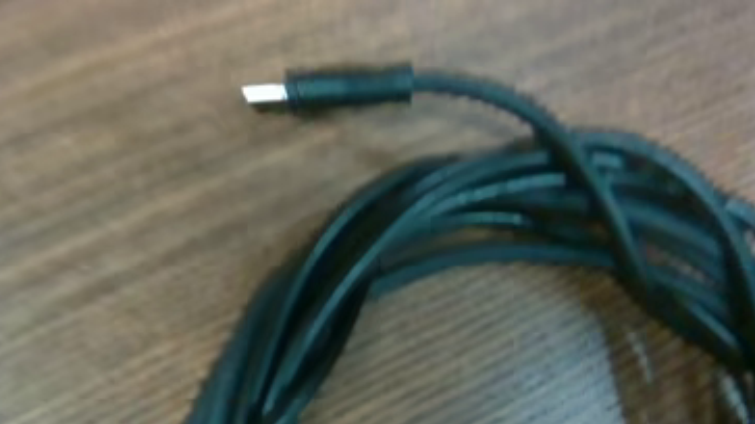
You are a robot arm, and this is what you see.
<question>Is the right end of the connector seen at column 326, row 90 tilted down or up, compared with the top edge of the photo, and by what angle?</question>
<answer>6° up</answer>
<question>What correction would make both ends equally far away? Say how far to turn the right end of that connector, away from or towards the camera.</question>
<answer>Turn it 16° towards the camera</answer>
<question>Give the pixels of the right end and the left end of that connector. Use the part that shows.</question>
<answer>column 412, row 80 and column 242, row 99</answer>
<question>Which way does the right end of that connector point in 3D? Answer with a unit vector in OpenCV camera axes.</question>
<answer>(0.94, -0.11, 0.33)</answer>
